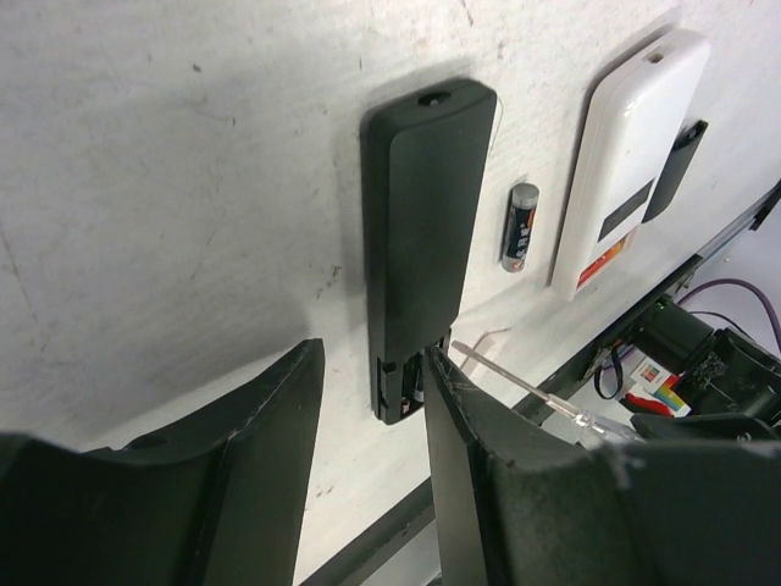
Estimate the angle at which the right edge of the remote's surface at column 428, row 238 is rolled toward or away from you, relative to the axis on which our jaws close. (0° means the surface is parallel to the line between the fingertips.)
40° away from me.
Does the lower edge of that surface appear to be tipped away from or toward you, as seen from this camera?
Away from me.
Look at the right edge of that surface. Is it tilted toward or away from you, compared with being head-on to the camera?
Away from me.
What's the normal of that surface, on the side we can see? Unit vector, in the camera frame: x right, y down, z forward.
[0.64, 0.58, -0.51]
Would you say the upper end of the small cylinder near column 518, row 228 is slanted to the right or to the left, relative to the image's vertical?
To the right.
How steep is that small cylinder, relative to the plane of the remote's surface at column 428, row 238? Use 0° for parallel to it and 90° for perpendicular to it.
0°.
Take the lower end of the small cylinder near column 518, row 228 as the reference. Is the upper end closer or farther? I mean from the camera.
Closer.
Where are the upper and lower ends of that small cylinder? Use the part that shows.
column 527, row 182 and column 510, row 272
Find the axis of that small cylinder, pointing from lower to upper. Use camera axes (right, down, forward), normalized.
[-0.08, -0.61, -0.79]
